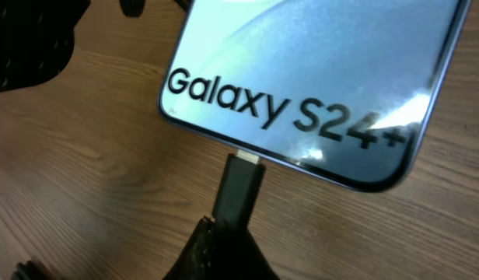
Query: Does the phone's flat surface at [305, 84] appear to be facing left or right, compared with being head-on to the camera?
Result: Left
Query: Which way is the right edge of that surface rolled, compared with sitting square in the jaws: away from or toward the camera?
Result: Toward the camera
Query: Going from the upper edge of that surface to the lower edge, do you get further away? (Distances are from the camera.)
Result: No
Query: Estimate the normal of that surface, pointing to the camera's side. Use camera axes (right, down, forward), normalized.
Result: [-0.36, -0.14, -0.92]
